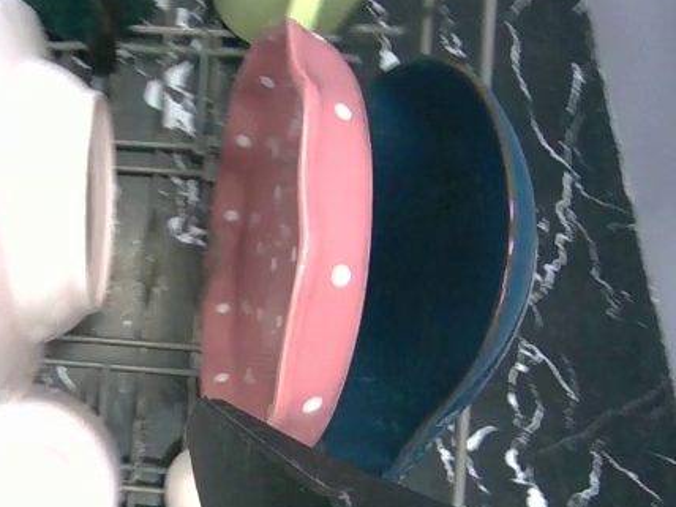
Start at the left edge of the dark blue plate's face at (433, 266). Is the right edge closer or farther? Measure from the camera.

closer

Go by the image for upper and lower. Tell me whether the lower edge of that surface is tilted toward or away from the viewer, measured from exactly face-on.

toward

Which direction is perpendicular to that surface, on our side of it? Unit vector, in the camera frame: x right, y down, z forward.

x=-0.94, y=-0.10, z=-0.34

